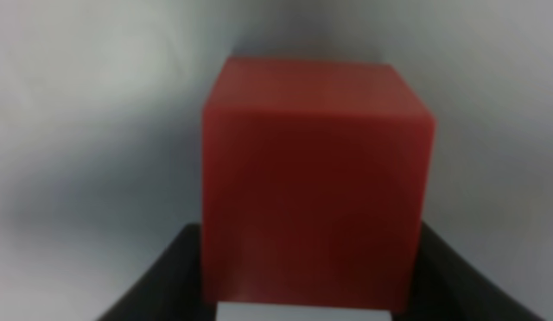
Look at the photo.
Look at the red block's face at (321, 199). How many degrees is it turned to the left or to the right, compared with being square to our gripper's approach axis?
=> 2° left.
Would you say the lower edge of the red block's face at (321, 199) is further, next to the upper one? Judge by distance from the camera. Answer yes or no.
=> Yes.
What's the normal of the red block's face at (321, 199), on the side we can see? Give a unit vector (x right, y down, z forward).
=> x=0.00, y=0.38, z=-0.92
